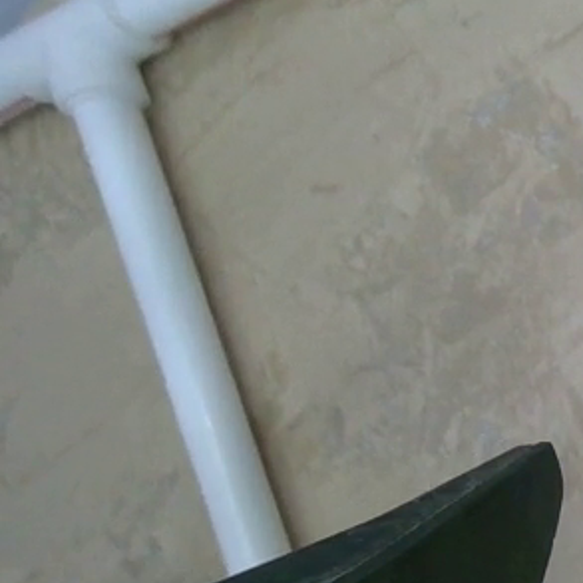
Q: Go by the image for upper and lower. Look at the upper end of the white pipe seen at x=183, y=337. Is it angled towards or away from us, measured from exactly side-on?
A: away
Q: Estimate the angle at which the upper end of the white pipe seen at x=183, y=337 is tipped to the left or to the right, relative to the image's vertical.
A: left by 18°
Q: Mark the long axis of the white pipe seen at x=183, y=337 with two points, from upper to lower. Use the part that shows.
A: x=103, y=91 and x=257, y=564
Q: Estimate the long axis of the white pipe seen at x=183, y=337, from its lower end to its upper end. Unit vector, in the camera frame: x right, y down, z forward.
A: (-0.25, -0.93, 0.26)
